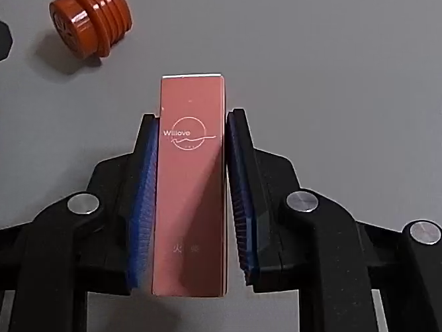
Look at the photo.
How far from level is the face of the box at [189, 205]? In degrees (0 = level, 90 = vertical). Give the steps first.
Normal (right, down, forward): x=-0.04, y=-0.20, z=-0.98
Up: x=-0.20, y=-0.28, z=-0.94
Result: 11 degrees.
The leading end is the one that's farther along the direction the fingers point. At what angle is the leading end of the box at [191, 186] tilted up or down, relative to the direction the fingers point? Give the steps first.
Ends: upper [193, 74]; lower [189, 296]
Axis, lower to upper (right, down, forward): x=-0.01, y=-0.98, z=0.21
Fingers: x=-0.06, y=-0.57, z=0.82
Result: Up by 43 degrees.
